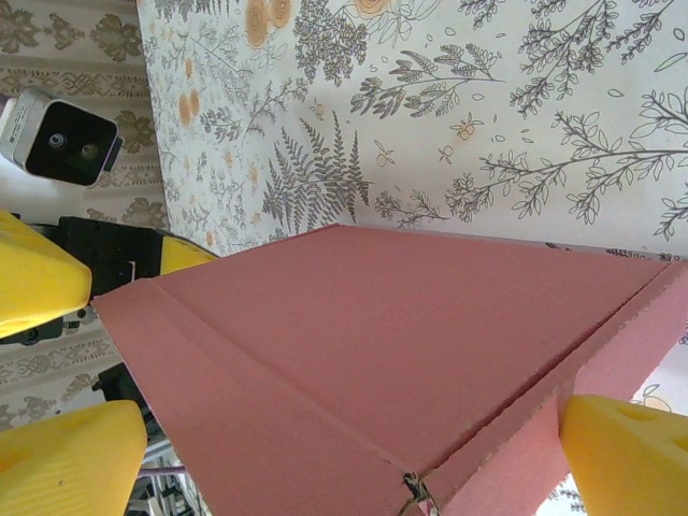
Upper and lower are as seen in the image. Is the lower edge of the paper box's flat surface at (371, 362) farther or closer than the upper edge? closer
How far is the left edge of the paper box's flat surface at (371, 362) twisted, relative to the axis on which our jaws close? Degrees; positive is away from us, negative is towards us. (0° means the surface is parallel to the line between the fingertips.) 7
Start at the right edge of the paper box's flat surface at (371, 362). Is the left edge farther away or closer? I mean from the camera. farther away
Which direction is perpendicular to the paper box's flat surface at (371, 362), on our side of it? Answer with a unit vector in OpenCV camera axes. (-0.14, -0.95, -0.30)
